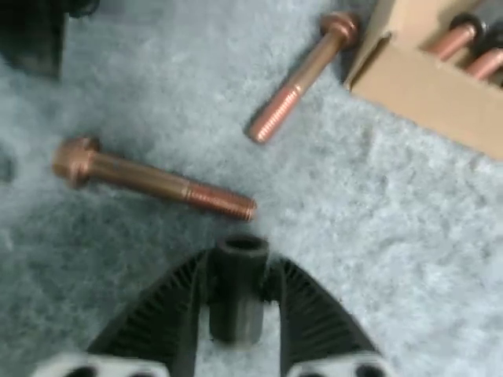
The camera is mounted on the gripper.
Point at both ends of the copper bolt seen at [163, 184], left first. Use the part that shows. [56, 152] and [255, 210]
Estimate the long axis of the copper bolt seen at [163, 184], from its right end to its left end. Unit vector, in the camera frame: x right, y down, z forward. x=-0.95, y=-0.29, z=-0.09
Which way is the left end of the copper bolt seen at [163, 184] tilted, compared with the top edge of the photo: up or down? up
